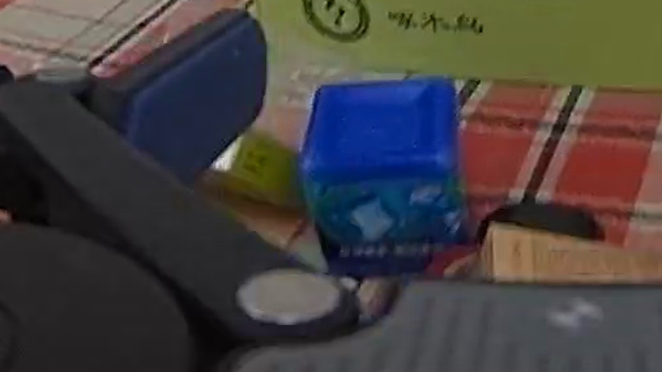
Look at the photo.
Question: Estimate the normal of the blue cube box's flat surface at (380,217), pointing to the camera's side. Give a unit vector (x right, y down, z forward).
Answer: x=-0.12, y=0.60, z=-0.79

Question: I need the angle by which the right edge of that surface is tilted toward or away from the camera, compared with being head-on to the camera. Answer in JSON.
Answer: {"direction": "toward", "degrees": 5}

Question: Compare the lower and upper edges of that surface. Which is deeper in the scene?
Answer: the lower edge

